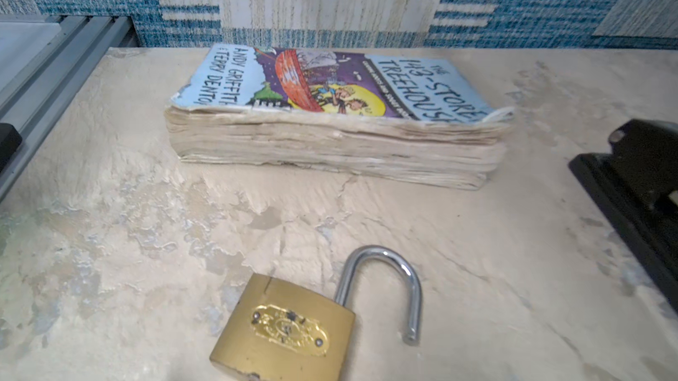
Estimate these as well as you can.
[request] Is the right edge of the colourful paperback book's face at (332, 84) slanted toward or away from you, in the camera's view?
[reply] away
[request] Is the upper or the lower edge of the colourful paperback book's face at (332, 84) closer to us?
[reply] lower
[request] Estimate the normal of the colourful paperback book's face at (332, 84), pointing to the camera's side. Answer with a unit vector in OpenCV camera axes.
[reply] (0.18, -0.78, -0.60)
